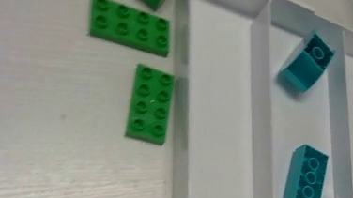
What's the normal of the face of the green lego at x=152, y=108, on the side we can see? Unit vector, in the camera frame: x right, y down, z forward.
x=0.28, y=-0.39, z=-0.87
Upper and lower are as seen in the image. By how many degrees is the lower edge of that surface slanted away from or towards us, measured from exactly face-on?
towards by 23°
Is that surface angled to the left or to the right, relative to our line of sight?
right
